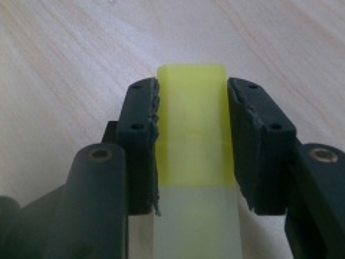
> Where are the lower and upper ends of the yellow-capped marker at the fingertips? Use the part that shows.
[201, 258] and [189, 63]
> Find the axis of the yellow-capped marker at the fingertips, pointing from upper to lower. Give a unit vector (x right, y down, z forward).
[0.03, 0.94, -0.33]
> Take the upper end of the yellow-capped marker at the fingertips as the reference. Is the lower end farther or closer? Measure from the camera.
Closer.
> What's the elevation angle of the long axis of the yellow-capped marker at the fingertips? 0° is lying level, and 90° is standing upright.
2°.
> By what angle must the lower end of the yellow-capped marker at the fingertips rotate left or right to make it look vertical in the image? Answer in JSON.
{"turn": "left", "degrees": 3}
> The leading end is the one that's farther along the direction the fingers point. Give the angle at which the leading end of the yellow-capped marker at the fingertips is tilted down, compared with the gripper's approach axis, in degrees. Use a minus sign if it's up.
-45
